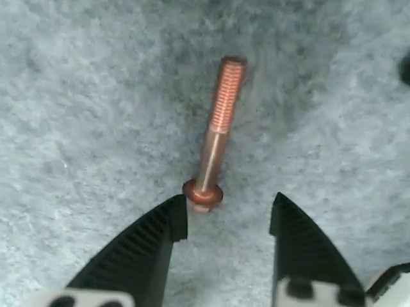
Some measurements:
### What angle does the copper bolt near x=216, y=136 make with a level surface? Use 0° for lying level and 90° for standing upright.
4°

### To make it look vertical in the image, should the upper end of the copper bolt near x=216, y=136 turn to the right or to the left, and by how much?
turn it to the left by 13°

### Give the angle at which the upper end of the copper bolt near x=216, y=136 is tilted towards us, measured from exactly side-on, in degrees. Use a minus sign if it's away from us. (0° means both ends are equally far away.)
30

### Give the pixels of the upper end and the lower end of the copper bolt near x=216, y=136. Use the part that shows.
x=235, y=58 and x=199, y=211

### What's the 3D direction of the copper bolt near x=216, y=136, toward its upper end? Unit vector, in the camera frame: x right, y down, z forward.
[0.18, -0.83, -0.53]

